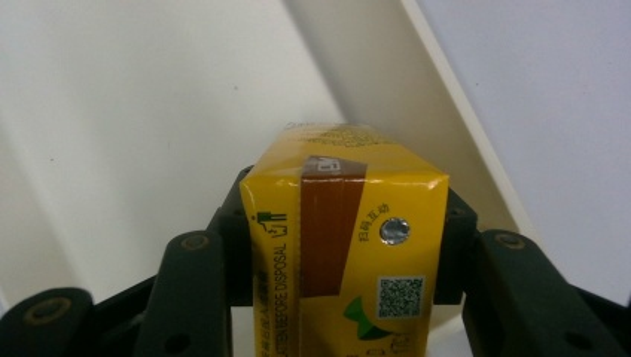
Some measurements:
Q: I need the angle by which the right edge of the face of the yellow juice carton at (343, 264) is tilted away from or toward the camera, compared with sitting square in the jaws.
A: 1 degree toward
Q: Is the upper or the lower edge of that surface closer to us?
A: upper
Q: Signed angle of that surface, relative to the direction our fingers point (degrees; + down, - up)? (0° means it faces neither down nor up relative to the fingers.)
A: -4
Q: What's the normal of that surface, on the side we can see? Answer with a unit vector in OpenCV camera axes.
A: (-0.01, 0.24, -0.97)
